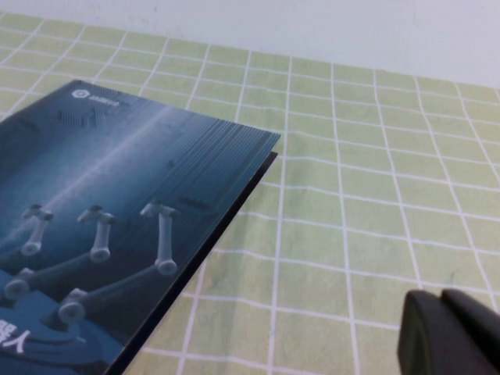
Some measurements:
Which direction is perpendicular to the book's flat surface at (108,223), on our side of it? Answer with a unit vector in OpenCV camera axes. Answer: [0.12, -0.77, -0.62]
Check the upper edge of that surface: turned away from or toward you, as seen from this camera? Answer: Away
